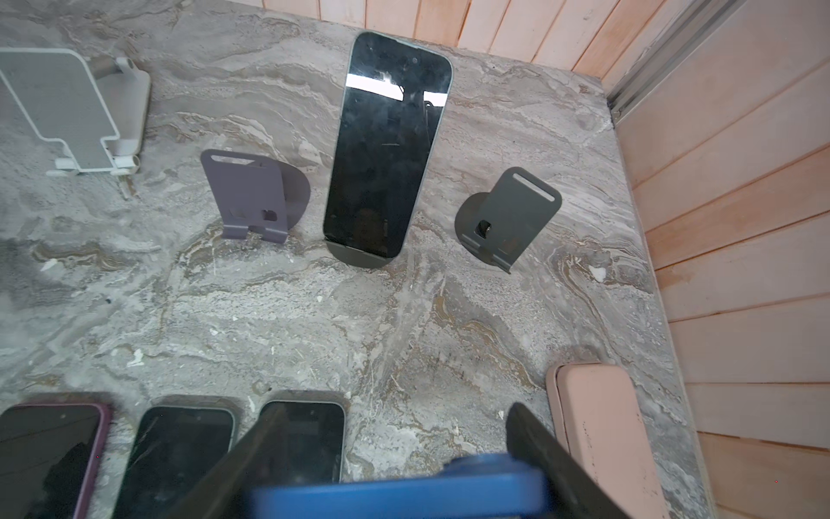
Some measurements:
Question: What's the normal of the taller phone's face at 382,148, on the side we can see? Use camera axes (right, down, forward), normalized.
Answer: x=0.00, y=0.45, z=-0.89

